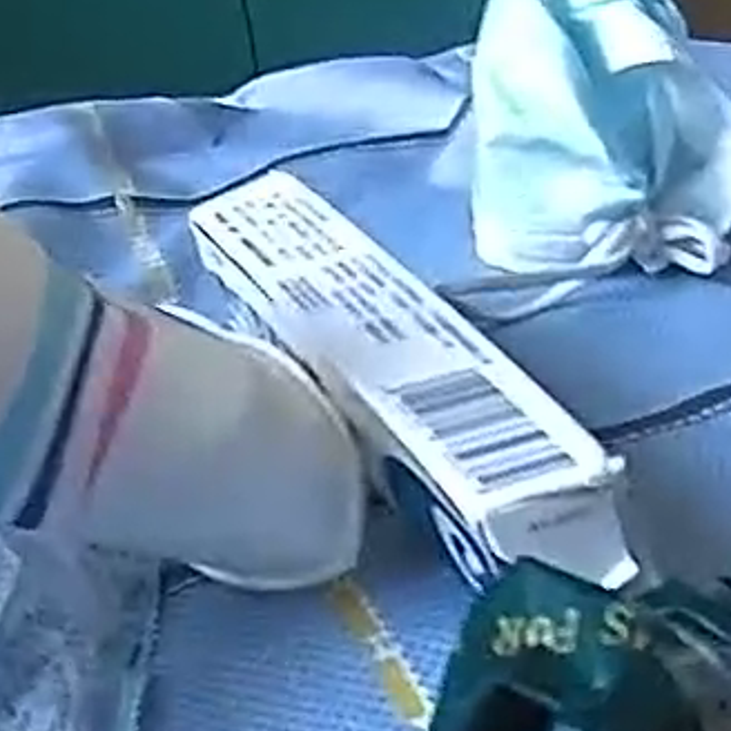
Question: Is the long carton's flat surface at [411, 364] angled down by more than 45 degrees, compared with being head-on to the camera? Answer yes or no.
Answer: No

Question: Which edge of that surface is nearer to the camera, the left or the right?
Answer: The right edge

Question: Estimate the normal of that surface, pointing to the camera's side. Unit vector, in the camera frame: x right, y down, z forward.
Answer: (-0.14, -0.87, -0.48)

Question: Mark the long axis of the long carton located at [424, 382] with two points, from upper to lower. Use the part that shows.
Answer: [219, 185] and [621, 590]

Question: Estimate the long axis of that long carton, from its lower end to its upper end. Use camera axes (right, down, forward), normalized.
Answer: (-0.38, -0.41, 0.83)

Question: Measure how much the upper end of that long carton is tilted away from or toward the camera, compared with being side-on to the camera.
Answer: Away from the camera by 57 degrees

